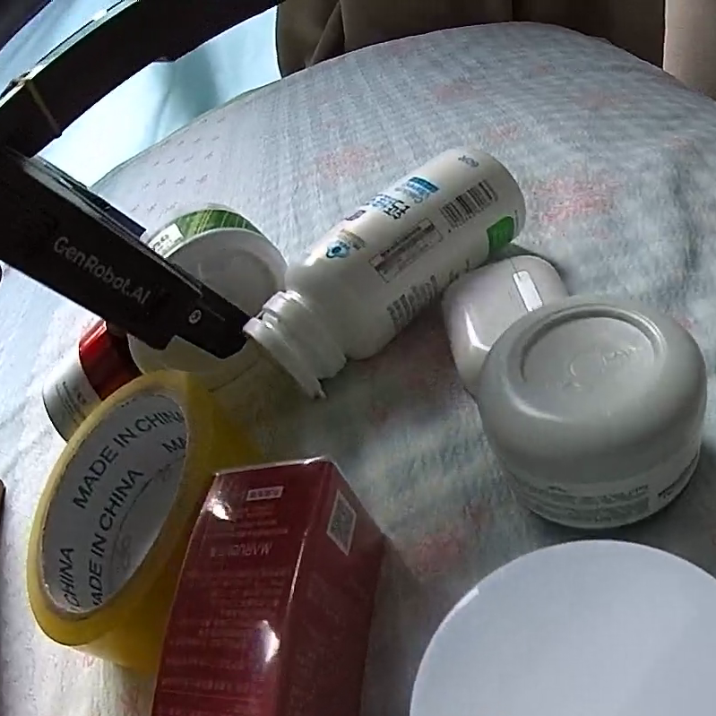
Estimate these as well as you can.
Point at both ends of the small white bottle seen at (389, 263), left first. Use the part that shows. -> (281, 368) and (510, 174)
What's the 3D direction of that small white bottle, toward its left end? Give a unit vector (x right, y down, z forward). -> [-0.70, 0.71, -0.12]
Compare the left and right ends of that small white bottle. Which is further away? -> right
